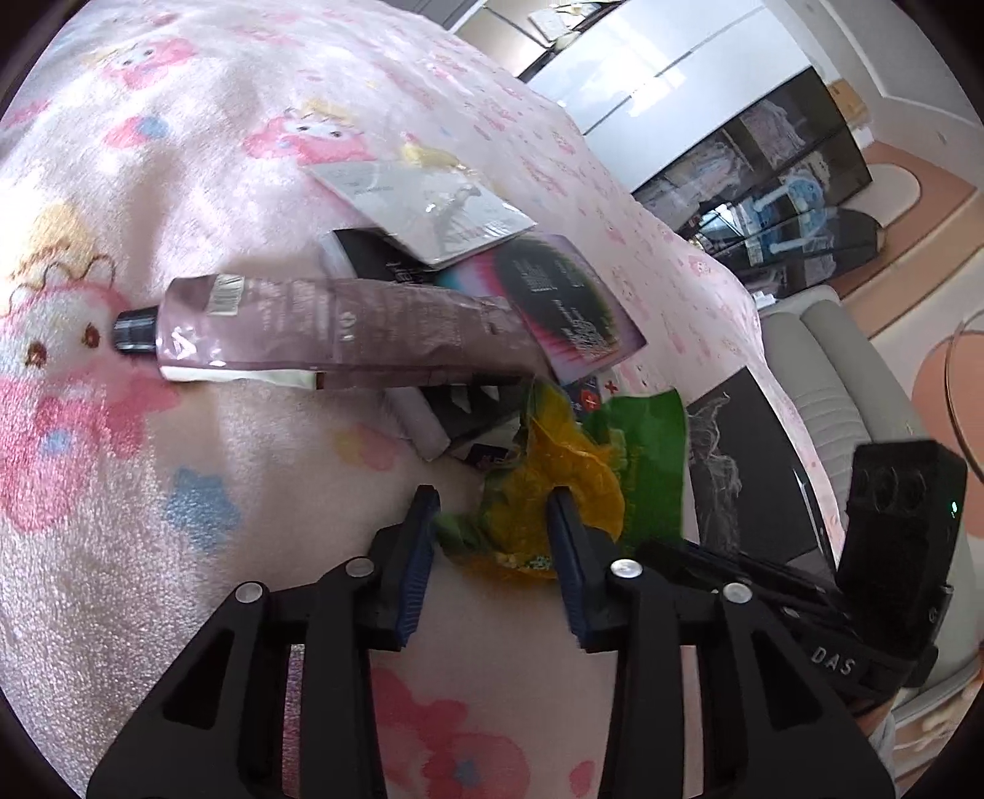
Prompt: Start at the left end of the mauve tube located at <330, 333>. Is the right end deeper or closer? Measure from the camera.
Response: deeper

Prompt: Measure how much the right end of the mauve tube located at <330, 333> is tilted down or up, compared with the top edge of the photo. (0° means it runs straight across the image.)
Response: down by 3 deg

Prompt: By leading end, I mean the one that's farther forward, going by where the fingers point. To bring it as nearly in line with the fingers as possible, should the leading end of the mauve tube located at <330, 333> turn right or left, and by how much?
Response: turn it left by 61 deg

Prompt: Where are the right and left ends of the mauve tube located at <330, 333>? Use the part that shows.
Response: <552, 351> and <114, 330>

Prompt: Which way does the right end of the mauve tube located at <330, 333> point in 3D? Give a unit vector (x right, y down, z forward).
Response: x=0.85, y=0.01, z=0.52

